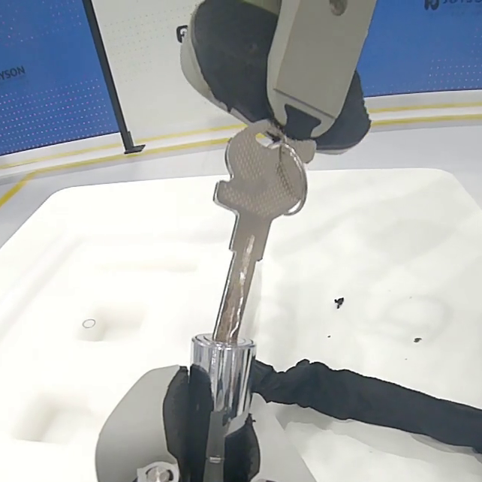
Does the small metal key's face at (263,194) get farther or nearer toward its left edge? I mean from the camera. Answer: nearer
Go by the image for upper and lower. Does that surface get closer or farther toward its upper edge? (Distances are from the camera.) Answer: farther
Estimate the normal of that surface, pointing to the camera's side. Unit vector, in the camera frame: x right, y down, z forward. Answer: x=0.09, y=-0.16, z=-0.98
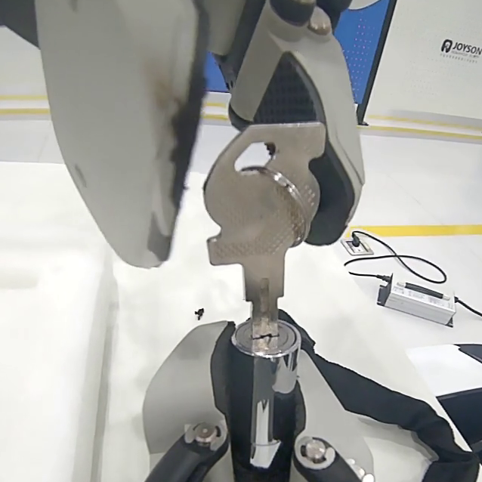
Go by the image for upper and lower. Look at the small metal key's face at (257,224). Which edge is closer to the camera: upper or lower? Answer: upper
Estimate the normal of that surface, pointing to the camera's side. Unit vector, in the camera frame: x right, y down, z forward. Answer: x=0.03, y=0.47, z=-0.88
